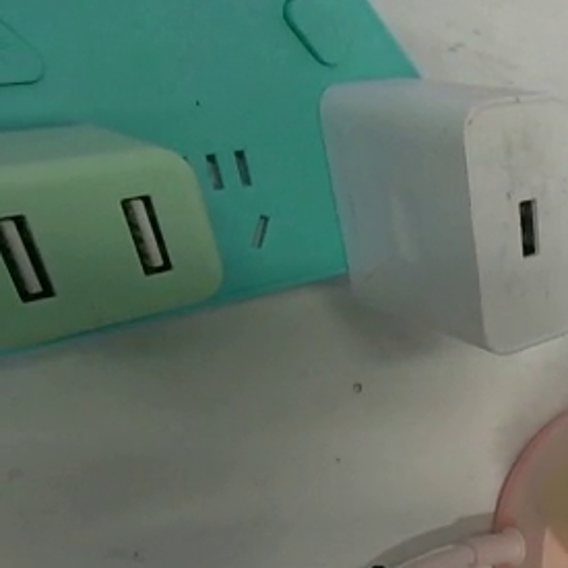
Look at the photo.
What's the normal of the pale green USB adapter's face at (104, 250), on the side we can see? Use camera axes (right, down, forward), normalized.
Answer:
[0.47, 0.14, -0.87]
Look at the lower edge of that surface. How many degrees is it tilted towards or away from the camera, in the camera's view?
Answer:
away from the camera by 7 degrees
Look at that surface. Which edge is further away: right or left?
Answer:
the right edge
